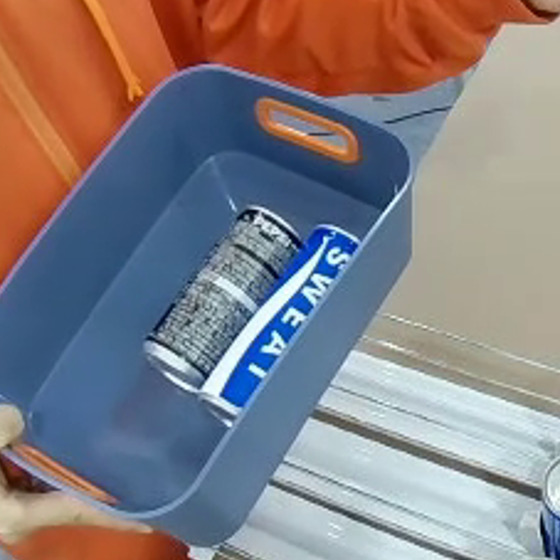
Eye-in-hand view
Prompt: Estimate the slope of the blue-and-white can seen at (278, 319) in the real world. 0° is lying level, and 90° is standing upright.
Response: 4 degrees.

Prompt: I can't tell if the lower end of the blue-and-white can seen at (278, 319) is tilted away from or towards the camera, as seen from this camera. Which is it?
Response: Towards.

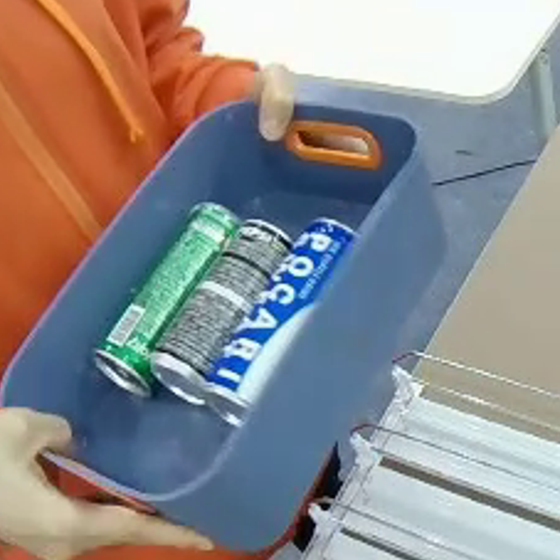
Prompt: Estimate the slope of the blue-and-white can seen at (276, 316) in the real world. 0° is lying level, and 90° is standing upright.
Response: 0 degrees.

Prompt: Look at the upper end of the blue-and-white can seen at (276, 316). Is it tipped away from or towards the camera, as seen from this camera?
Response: Away.

